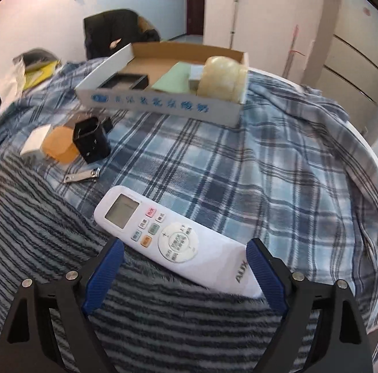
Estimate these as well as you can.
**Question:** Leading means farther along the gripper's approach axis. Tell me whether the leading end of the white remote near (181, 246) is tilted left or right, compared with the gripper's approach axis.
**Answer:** left

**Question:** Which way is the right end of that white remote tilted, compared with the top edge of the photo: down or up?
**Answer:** down

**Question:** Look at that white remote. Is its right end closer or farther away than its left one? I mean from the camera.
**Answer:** closer

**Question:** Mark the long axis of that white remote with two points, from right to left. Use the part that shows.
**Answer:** (264, 287) and (103, 196)

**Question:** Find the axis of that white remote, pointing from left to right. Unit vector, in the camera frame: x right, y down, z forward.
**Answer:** (0.87, 0.44, -0.23)

